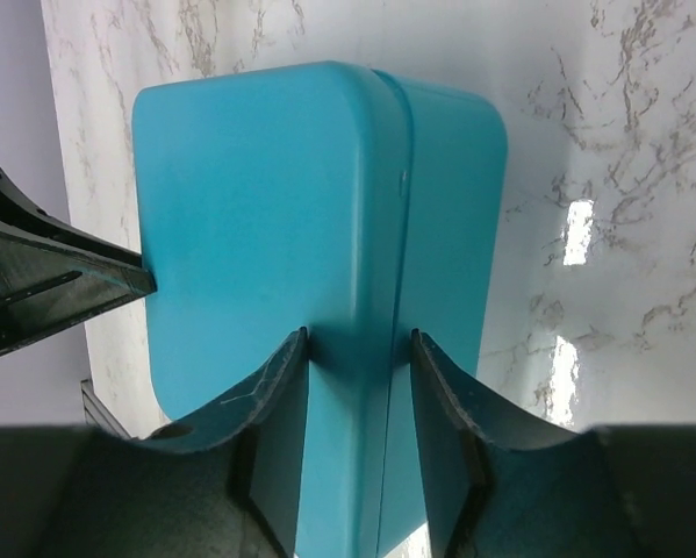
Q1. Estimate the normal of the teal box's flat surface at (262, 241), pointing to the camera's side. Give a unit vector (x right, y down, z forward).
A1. x=-0.74, y=0.16, z=-0.65

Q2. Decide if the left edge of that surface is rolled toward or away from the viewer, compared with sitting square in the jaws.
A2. Away from the viewer

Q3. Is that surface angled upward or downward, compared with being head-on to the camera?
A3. Downward

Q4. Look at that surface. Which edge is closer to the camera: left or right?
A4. The right edge

